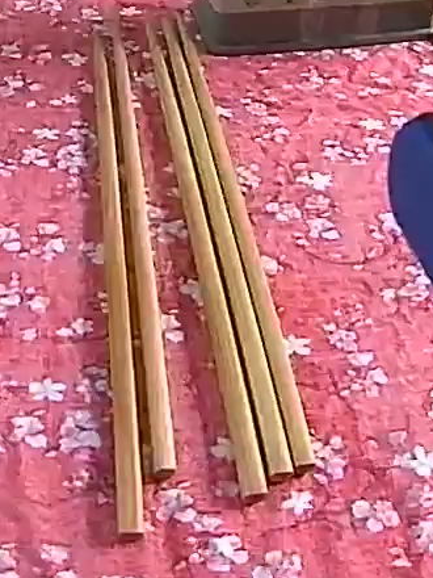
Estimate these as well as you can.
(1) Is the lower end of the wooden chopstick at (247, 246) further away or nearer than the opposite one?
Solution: nearer
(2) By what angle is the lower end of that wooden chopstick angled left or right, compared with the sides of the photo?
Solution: 16° right
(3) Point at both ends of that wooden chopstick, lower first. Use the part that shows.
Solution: (307, 470) and (181, 20)
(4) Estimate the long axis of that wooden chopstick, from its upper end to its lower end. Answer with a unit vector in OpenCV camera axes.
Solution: x=0.17, y=0.75, z=-0.64
